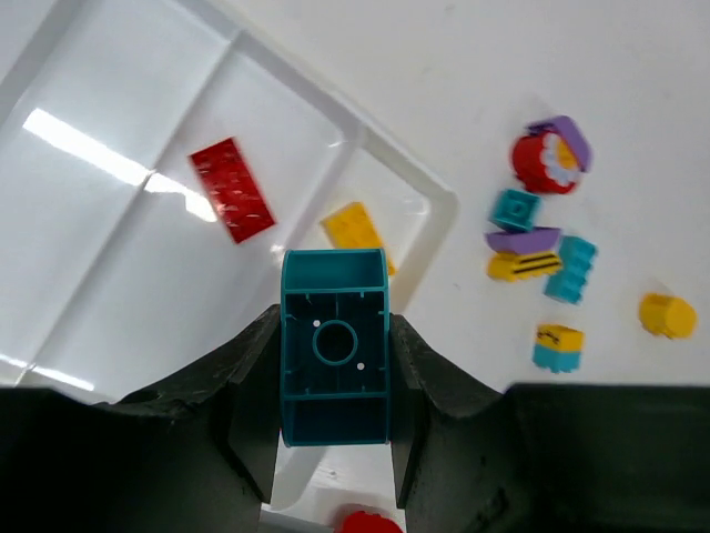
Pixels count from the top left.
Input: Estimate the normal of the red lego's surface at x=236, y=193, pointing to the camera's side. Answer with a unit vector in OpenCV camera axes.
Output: [0.36, 0.13, -0.92]
